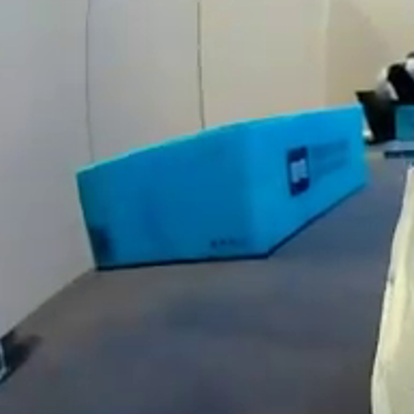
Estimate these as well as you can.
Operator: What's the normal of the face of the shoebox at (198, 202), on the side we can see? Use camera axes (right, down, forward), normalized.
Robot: [-0.57, 0.30, -0.77]
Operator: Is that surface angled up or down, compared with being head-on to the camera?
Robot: down
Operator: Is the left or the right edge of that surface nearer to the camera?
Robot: right
